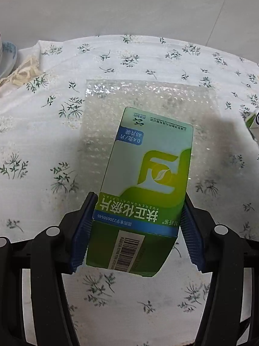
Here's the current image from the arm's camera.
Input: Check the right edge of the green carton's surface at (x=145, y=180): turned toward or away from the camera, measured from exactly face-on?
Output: Away.
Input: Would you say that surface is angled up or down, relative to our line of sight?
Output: Up.
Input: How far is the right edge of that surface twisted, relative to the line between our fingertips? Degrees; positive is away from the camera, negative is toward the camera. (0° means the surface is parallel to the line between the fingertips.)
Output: 6
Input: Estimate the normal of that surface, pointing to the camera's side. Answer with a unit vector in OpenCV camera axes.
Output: x=0.09, y=-0.25, z=-0.97
